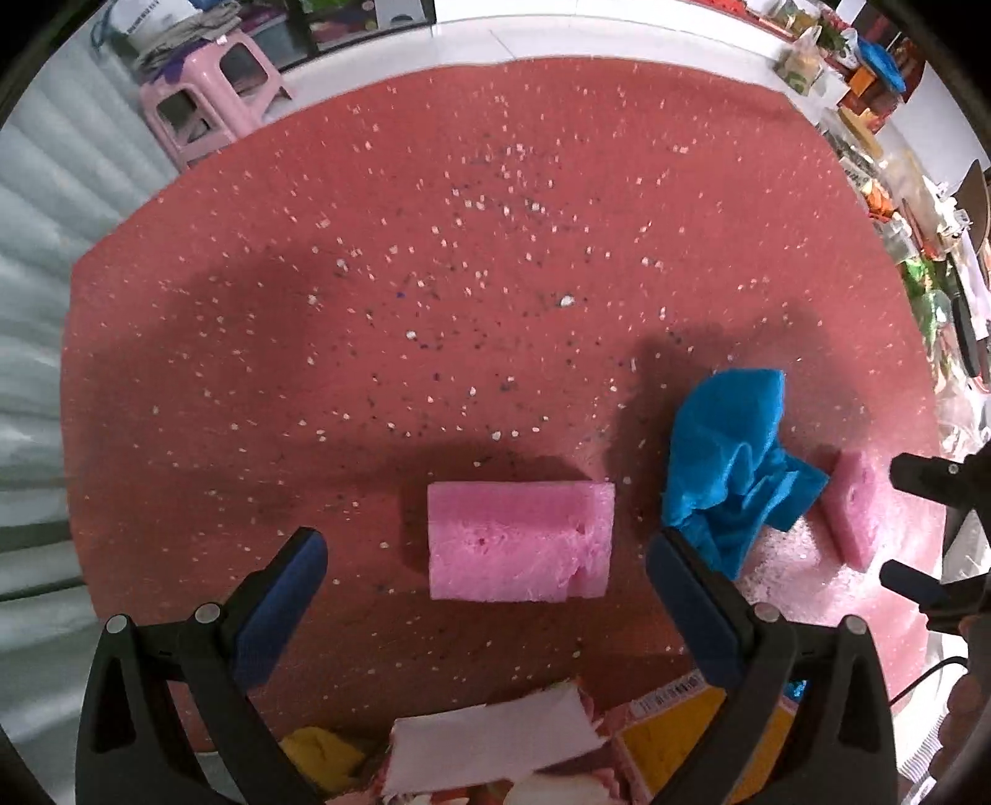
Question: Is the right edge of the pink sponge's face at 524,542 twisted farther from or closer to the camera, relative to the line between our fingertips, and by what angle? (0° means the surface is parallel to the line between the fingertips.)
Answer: closer by 4 deg

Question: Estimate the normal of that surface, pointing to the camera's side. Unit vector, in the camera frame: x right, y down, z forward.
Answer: x=-0.03, y=-0.11, z=-0.99

